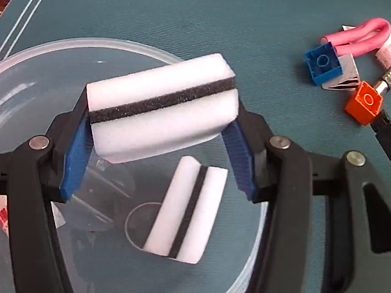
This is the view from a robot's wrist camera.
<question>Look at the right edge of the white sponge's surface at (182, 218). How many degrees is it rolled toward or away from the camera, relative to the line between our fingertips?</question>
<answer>7° away from the camera</answer>
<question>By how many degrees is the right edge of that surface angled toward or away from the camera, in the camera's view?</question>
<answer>12° away from the camera</answer>
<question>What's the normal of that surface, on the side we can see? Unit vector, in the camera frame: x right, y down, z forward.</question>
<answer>x=0.24, y=-0.33, z=-0.91</answer>
